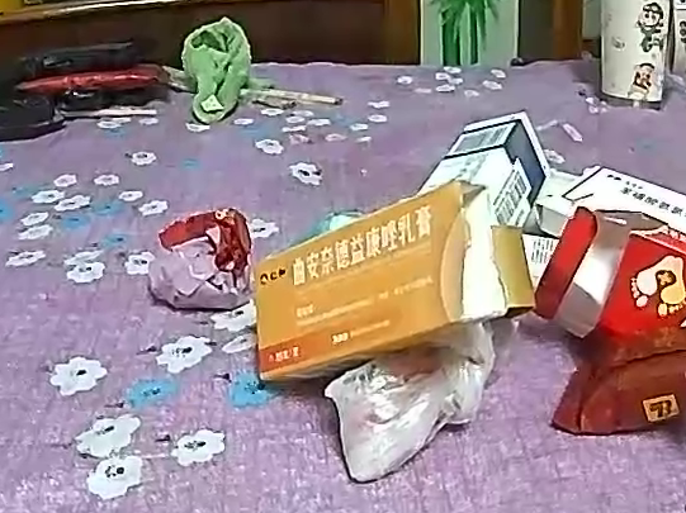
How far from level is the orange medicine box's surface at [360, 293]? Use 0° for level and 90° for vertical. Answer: 63°
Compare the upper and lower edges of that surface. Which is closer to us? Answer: lower
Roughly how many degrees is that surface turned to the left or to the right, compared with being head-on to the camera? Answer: left by 47°
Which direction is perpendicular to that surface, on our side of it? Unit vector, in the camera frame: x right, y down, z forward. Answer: [-0.73, -0.23, -0.64]
